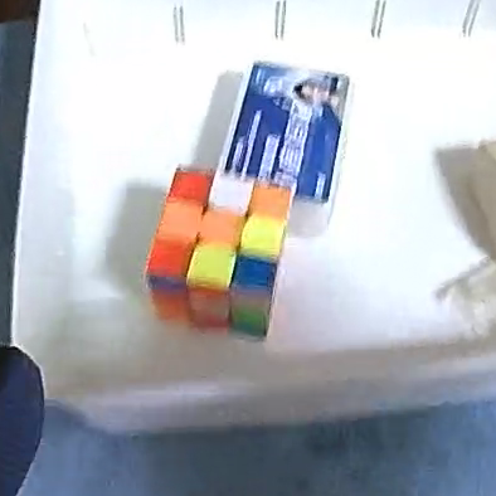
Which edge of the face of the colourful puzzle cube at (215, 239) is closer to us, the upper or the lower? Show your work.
Normal (right, down, forward): (0.02, -0.47, -0.88)
Result: The lower edge
